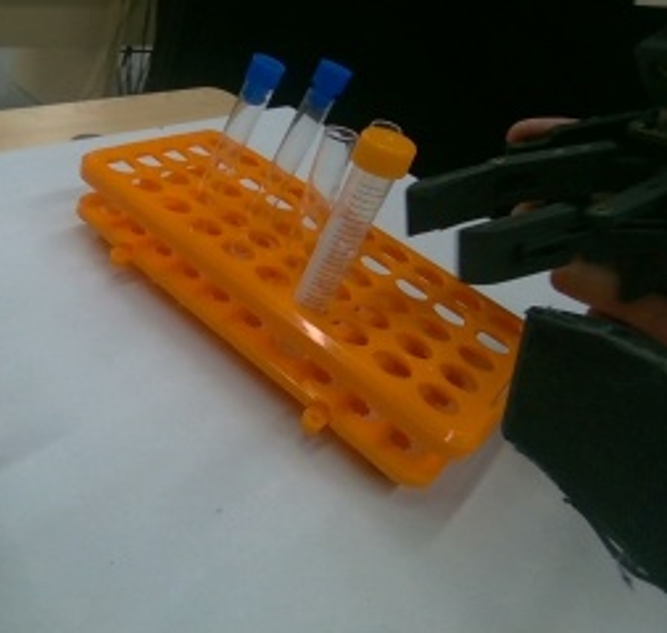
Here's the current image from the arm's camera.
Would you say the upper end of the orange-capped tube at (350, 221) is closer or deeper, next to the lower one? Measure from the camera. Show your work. Ends: upper (397, 125); lower (307, 308)
Axis, lower to upper (right, down, forward): [0.36, -0.69, -0.63]
Result: Closer
